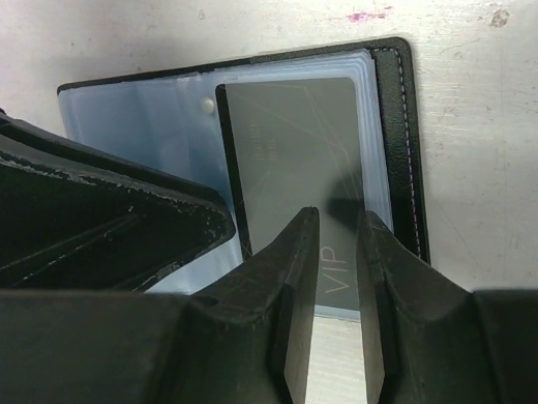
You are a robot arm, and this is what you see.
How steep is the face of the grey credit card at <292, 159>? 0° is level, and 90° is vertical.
1 deg

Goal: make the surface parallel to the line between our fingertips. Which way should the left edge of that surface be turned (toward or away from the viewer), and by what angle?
Turn it toward the viewer by 19 deg

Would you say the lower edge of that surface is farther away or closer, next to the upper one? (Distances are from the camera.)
Farther away

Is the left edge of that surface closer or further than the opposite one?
Further

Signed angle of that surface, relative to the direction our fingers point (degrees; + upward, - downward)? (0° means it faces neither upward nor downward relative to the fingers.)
31

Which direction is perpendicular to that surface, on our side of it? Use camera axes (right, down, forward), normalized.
x=-0.47, y=0.37, z=-0.80

